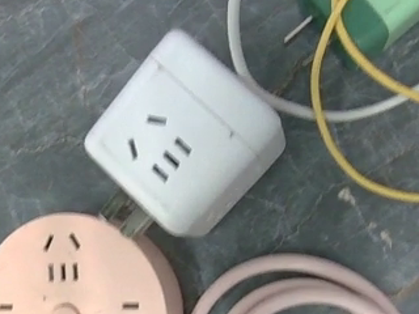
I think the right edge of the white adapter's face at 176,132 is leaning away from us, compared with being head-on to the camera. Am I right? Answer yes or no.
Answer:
no
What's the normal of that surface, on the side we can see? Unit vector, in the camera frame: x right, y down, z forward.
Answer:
x=-0.18, y=-0.16, z=-0.97
